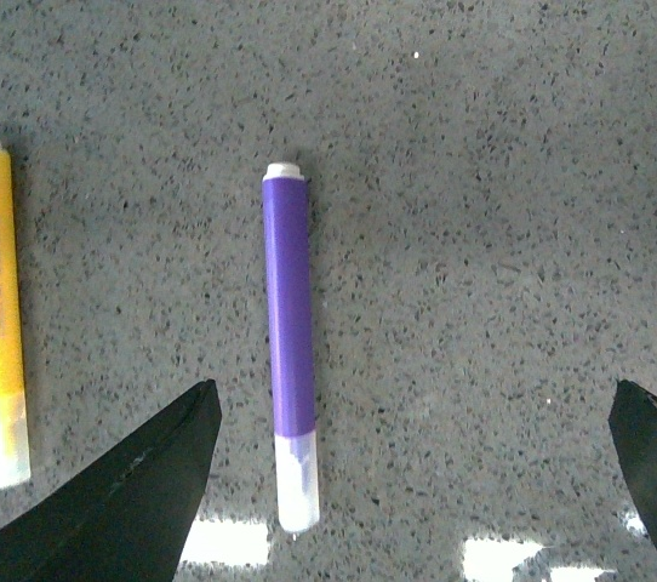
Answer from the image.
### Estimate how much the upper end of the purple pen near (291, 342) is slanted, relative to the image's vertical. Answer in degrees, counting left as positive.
3

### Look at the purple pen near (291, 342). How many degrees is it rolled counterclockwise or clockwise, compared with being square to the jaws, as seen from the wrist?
4° counterclockwise

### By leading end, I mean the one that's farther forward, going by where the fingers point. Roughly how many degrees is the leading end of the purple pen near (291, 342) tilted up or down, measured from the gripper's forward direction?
61° up

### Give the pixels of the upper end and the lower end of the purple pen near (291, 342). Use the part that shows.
(283, 163) and (300, 532)

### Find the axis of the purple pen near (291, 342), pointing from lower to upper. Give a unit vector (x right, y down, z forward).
[-0.04, -1.00, -0.01]

